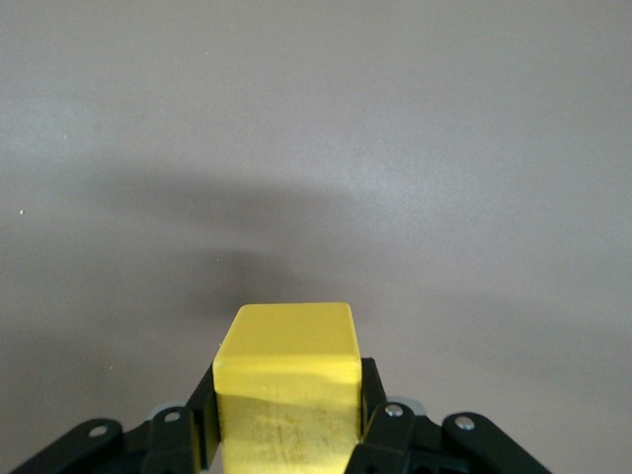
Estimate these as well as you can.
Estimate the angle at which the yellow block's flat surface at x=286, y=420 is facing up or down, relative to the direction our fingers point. Down by 2°.
